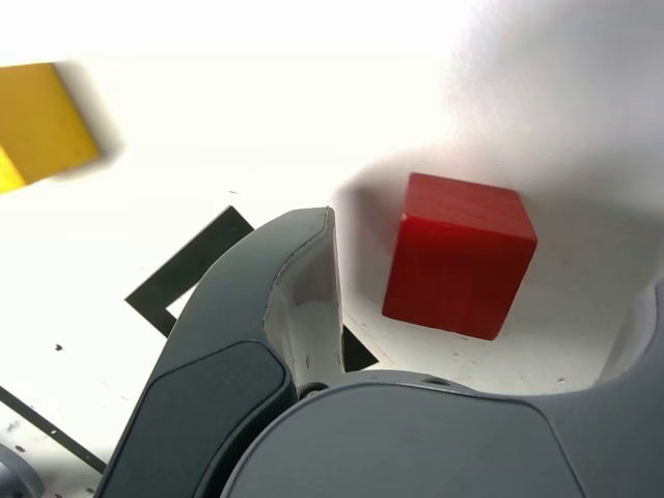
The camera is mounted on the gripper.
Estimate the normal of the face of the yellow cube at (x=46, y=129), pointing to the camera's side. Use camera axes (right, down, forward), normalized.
[0.94, -0.13, -0.32]
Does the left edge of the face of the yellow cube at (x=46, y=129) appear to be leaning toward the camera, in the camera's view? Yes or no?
yes
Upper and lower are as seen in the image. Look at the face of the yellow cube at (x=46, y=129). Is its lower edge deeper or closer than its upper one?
closer
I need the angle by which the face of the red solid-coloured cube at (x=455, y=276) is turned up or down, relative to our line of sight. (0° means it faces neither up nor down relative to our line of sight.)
down by 32 degrees
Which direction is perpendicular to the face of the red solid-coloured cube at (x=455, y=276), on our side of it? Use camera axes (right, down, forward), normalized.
[-0.21, 0.47, -0.86]
